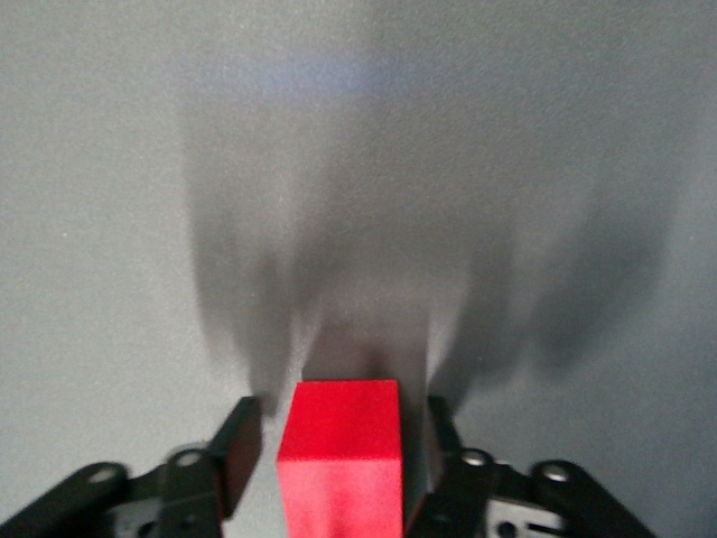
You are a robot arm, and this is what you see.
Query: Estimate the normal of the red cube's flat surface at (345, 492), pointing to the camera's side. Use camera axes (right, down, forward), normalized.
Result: x=-0.04, y=0.30, z=-0.95
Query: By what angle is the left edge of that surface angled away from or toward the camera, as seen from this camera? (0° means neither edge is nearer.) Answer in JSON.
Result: {"direction": "away", "degrees": 5}
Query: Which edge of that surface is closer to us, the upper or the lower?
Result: Upper.
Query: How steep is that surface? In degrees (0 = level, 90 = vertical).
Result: 2°.
